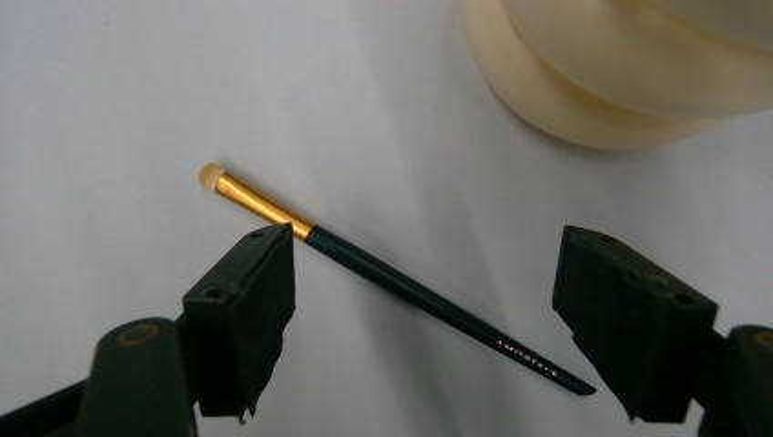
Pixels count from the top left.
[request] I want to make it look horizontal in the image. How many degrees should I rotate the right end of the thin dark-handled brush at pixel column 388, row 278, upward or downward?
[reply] turn it upward by 30°
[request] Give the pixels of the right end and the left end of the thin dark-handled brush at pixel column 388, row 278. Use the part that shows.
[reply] column 593, row 395 and column 200, row 169
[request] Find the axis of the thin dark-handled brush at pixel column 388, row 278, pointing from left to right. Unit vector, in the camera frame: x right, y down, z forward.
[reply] (0.87, 0.50, -0.02)
